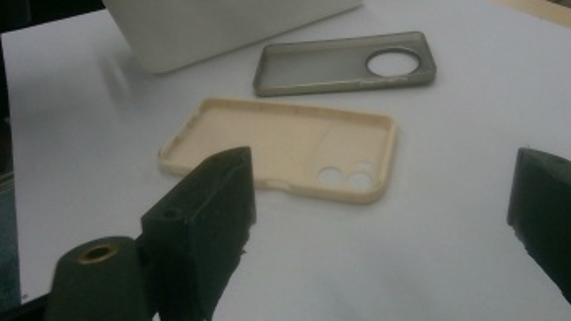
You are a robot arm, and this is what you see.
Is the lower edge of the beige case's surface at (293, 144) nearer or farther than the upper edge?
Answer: nearer
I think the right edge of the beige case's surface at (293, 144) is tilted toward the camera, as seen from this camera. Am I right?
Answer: yep
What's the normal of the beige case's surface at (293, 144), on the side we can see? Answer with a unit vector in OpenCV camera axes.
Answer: [-0.18, -0.69, -0.70]
